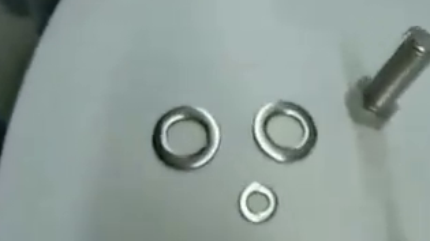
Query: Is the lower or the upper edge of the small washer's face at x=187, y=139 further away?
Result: Upper.
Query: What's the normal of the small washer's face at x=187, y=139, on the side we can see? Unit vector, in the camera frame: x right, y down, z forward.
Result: [0.02, -0.48, -0.88]
